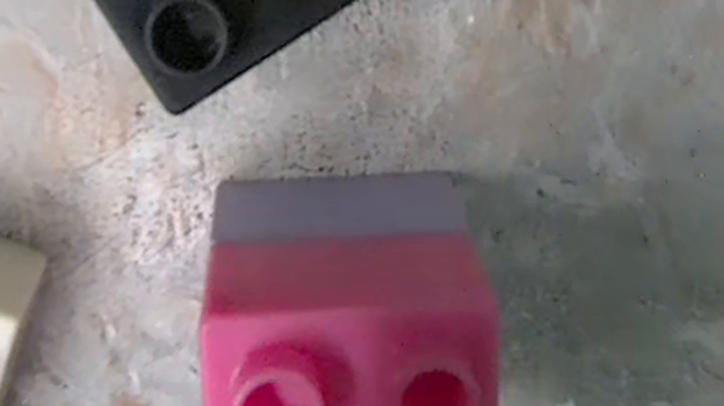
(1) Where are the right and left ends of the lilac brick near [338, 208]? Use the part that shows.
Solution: [466, 203] and [210, 213]
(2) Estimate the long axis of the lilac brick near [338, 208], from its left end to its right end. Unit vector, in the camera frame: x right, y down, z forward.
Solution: [1.00, -0.04, 0.06]
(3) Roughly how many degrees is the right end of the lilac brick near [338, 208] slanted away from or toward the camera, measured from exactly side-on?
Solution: 2° away.
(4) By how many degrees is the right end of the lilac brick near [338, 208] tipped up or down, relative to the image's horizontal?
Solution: 2° up.
